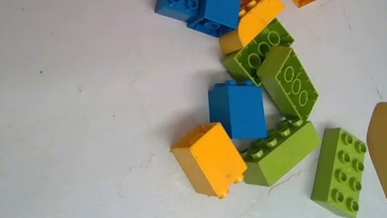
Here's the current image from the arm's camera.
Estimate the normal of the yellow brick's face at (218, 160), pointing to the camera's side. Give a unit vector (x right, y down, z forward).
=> [0.43, -0.06, -0.90]
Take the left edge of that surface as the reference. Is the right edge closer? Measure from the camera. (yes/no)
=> No.
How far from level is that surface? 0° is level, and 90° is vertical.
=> 2 degrees.
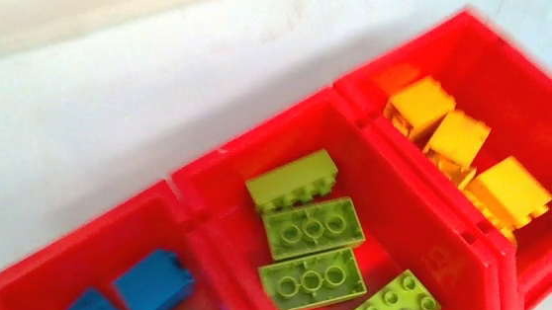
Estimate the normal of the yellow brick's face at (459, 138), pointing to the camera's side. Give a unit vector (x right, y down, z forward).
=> [0.09, -0.50, -0.86]
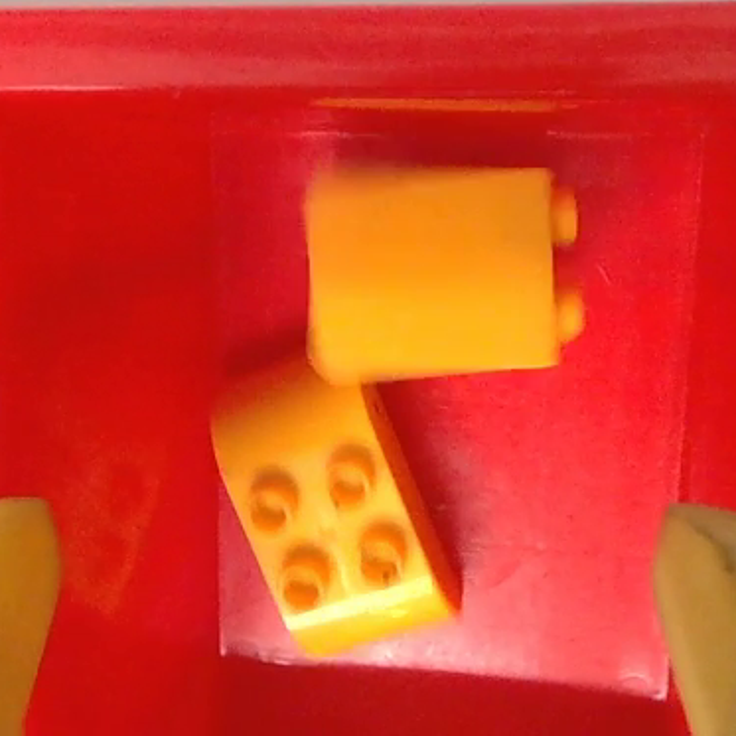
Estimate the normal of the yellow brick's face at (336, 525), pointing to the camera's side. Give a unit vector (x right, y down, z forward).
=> [-0.07, 0.18, -0.98]
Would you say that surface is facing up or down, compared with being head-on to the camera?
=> Down.
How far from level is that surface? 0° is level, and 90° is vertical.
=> 4 degrees.
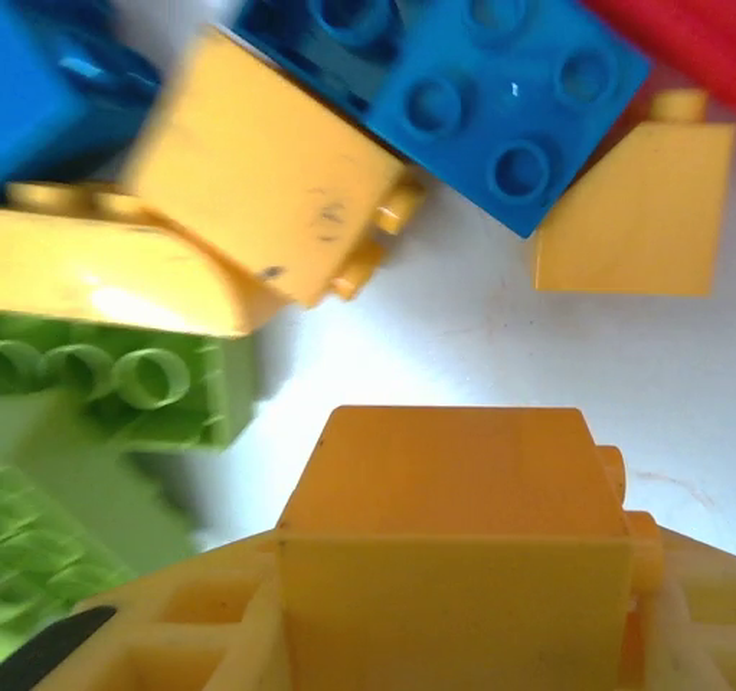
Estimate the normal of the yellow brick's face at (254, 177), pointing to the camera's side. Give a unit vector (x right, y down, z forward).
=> [-0.17, 0.30, -0.94]
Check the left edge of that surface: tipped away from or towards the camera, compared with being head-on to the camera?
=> Away.
